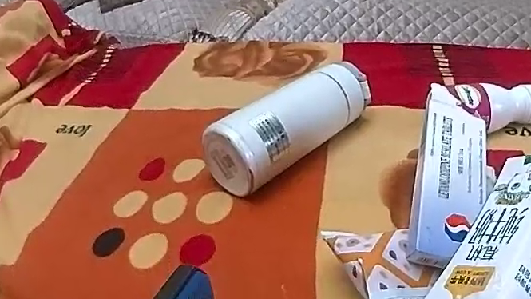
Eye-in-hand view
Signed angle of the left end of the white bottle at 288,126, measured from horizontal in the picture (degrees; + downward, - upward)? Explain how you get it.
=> Ends: left 212,175; right 366,78
Result: 32
